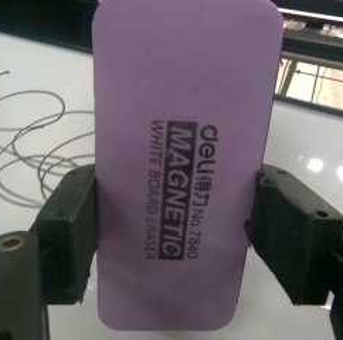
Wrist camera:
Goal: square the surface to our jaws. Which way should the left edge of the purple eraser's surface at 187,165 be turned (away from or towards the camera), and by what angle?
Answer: turn it 2 degrees towards the camera
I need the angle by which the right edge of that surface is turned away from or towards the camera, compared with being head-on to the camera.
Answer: 6 degrees away from the camera
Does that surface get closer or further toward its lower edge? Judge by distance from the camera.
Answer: further
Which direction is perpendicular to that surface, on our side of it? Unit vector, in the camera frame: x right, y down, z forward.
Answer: (0.04, 0.25, -0.97)
